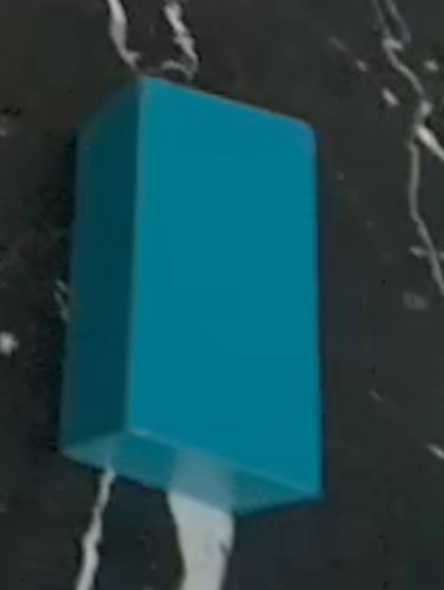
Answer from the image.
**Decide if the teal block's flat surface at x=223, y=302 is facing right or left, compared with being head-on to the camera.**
Right

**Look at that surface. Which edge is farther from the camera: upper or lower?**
The upper edge

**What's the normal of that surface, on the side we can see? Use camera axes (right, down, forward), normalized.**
[0.45, -0.24, -0.86]

